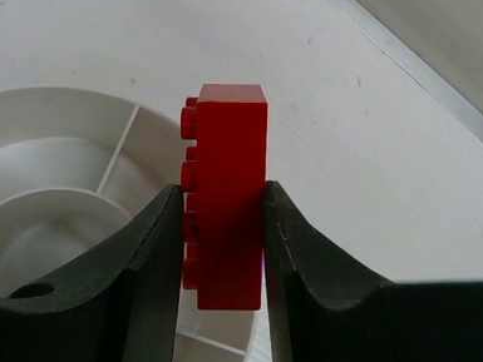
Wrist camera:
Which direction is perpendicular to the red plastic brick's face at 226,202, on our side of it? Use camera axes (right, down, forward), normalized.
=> (0.03, 0.31, -0.95)
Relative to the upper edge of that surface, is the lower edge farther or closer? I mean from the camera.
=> farther
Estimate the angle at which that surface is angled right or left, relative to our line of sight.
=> 0 deg
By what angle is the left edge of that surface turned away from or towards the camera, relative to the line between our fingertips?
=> towards the camera by 2 deg
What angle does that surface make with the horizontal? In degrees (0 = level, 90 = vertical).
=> 34 deg
